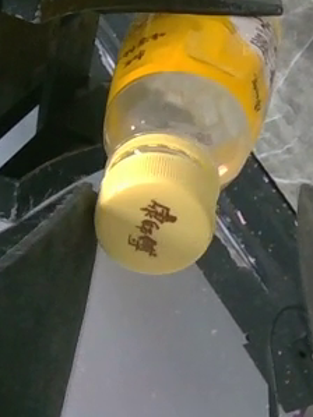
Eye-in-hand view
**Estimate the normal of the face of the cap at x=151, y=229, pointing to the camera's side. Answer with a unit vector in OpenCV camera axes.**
x=-0.21, y=0.49, z=-0.85

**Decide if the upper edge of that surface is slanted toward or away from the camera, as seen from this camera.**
Toward the camera.

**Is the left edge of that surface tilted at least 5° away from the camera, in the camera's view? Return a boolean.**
True

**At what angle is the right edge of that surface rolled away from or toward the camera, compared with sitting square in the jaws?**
6° toward the camera.

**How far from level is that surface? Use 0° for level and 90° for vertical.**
30°.

